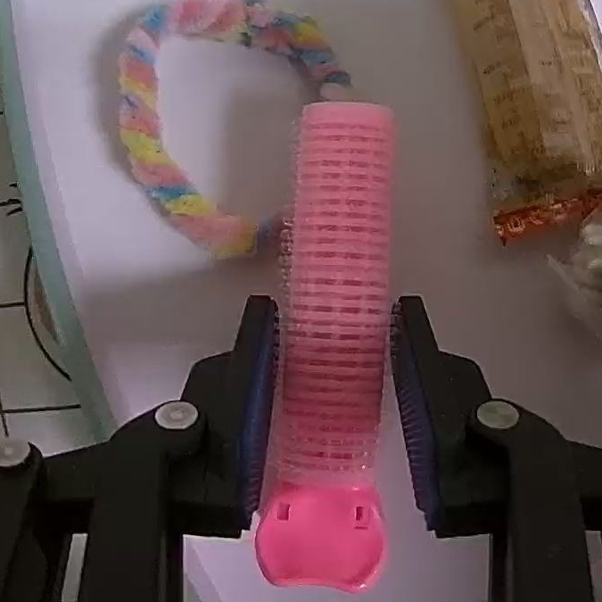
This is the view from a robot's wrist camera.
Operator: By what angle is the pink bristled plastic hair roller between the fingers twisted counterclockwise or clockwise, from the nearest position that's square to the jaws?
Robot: 3 degrees clockwise
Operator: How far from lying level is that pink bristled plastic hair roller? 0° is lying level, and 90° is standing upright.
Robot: 17 degrees
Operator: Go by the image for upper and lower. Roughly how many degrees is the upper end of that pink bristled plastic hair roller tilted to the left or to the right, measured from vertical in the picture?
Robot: 4 degrees to the right
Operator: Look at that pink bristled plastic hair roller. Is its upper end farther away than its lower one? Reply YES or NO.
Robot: NO
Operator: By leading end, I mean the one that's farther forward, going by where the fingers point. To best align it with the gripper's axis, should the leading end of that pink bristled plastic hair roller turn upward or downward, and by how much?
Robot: turn it 72 degrees downward
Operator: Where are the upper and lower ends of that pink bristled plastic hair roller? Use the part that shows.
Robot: (349, 101) and (315, 589)
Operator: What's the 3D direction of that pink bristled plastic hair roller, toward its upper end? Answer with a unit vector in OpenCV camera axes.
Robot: (0.06, -0.98, -0.19)
